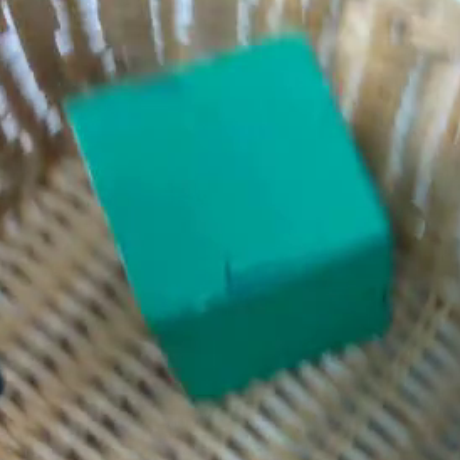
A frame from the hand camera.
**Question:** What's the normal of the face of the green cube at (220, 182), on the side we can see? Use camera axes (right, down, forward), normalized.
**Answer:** (-0.13, -0.42, -0.90)

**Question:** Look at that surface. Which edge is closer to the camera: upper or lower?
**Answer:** the lower edge

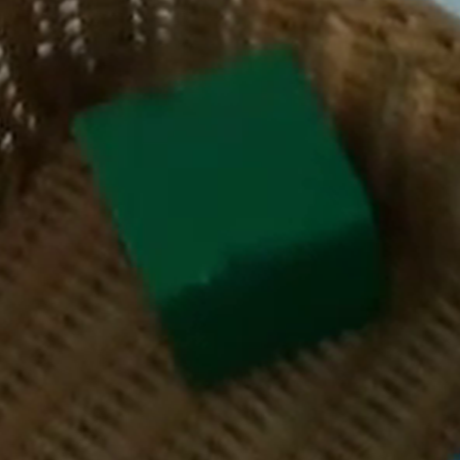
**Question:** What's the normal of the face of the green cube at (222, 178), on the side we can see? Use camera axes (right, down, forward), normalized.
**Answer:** (-0.12, -0.49, -0.86)

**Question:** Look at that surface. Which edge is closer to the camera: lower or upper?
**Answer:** the lower edge

